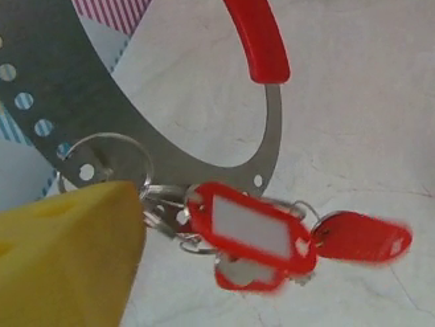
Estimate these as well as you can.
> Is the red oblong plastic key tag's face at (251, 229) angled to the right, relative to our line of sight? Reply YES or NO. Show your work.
Normal (right, down, forward): (0.44, -0.44, -0.78)
Result: YES
